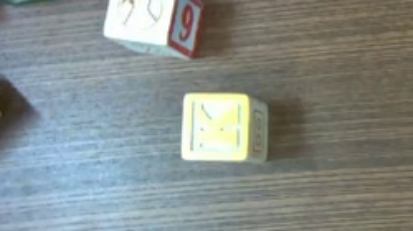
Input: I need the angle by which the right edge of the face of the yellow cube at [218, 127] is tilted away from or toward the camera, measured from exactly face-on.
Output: 22° toward
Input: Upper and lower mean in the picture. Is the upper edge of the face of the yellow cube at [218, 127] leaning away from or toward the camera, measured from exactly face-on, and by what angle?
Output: 2° away
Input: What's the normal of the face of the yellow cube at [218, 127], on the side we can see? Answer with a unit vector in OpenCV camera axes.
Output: [-0.39, -0.05, -0.92]
